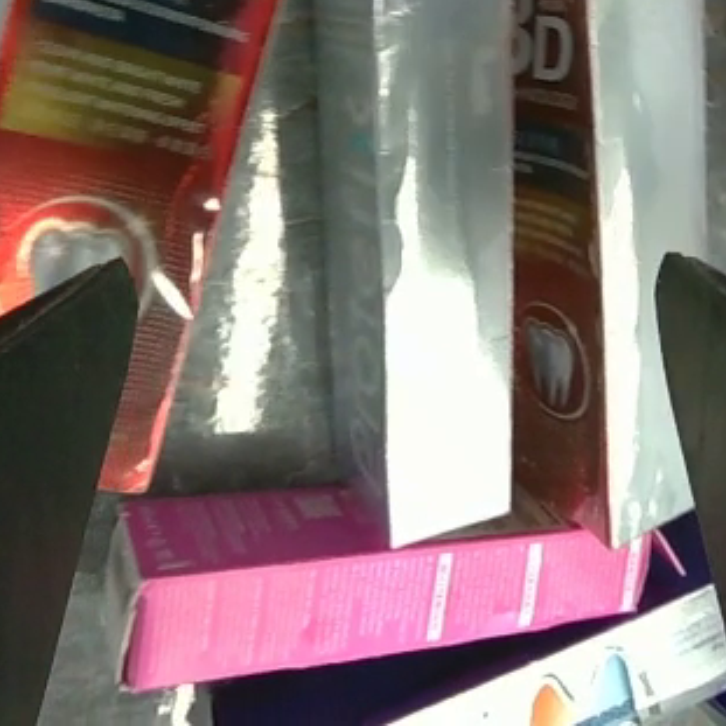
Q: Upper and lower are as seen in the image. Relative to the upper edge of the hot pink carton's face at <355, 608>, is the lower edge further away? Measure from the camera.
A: Yes
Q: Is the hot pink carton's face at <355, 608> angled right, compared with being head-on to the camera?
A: Yes
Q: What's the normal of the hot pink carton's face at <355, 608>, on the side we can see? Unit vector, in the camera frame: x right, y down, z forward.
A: [0.36, 0.36, -0.86]
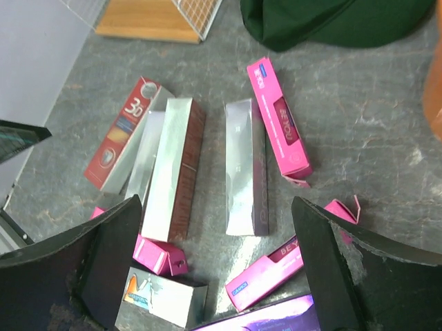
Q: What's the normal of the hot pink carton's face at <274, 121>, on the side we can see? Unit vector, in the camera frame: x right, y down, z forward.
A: [-0.40, -0.24, -0.89]
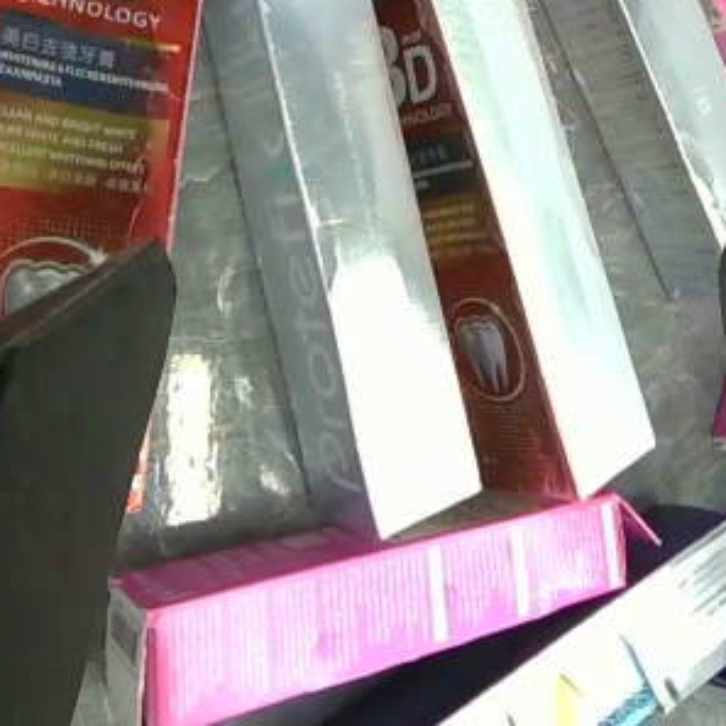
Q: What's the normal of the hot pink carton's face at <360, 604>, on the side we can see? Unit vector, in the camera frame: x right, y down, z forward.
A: [0.46, 0.06, -0.88]
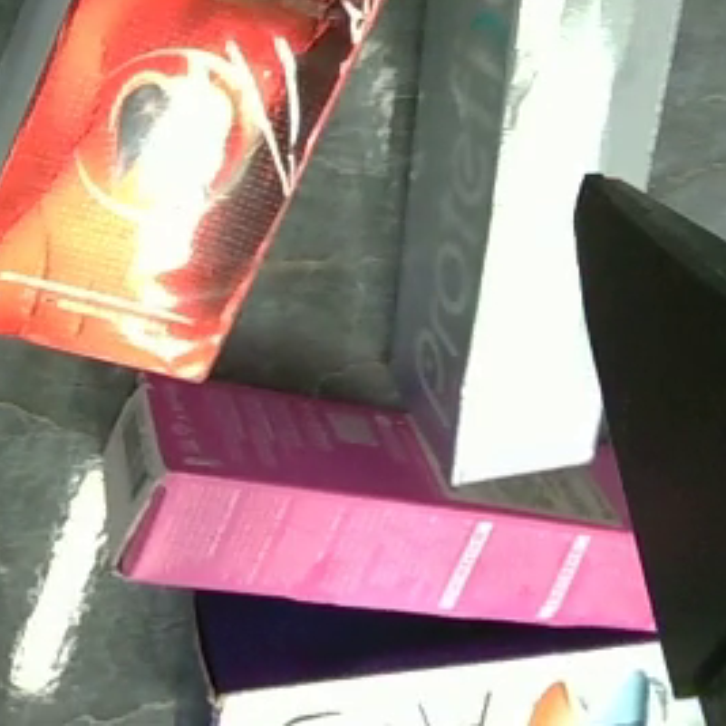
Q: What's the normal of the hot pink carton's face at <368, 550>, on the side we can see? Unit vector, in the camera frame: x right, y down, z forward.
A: [0.30, 0.56, -0.77]
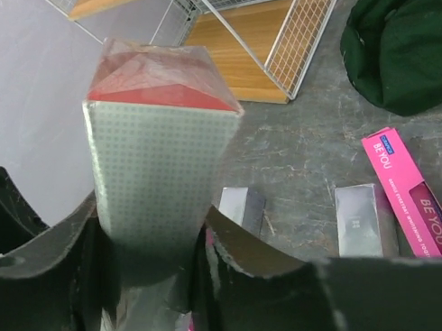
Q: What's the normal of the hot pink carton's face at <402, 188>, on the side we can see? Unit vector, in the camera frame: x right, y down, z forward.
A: [-0.55, -0.39, -0.74]
